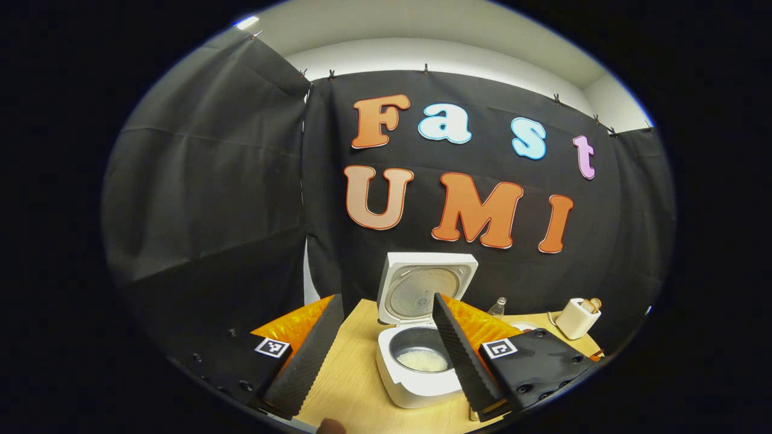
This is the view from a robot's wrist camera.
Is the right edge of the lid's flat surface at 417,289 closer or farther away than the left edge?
farther away

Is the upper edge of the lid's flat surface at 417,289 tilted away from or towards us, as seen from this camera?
towards

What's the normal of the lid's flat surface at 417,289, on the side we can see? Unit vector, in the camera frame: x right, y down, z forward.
[0.24, 0.26, -0.93]

